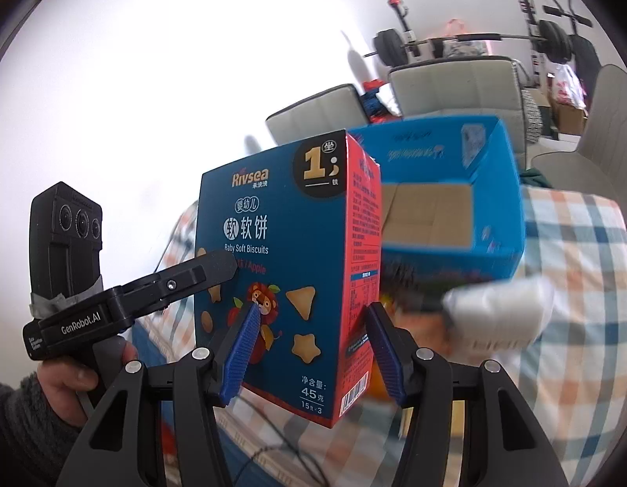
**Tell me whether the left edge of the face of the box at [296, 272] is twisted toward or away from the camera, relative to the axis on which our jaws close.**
away

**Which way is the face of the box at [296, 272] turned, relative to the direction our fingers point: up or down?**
up

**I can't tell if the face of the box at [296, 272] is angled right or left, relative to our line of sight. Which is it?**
left

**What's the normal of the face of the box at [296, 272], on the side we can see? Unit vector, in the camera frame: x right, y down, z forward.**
x=-0.53, y=-0.04, z=-0.85

